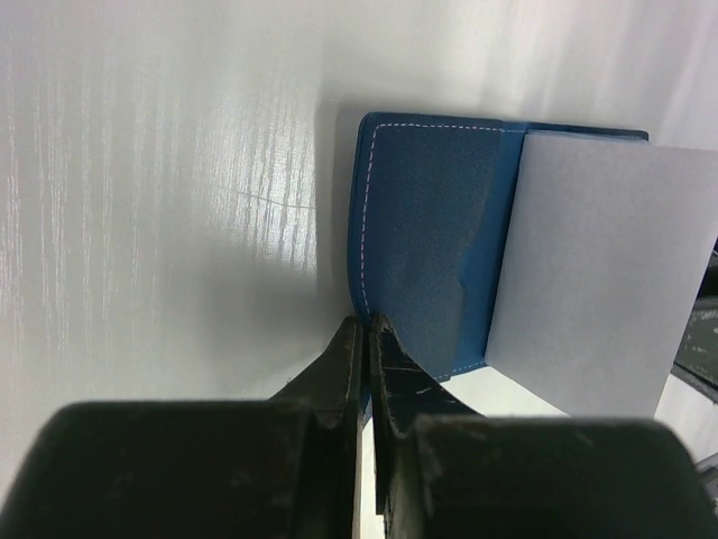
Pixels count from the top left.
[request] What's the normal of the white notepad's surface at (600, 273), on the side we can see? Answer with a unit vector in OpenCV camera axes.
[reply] x=-0.79, y=0.12, z=-0.60
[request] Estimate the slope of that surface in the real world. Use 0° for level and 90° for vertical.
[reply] 83 deg
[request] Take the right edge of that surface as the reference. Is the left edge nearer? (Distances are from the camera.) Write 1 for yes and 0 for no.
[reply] 0
